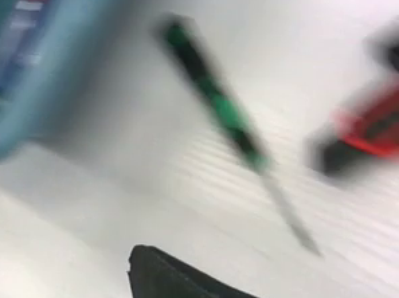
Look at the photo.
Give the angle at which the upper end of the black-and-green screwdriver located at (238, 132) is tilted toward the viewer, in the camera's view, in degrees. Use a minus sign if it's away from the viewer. -17
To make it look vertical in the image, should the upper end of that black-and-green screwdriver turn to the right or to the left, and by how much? Turn it 32 deg to the right.
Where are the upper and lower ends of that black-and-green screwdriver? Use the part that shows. (165, 18) and (315, 254)
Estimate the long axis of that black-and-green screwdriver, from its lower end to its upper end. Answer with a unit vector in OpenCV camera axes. (-0.47, -0.84, 0.28)
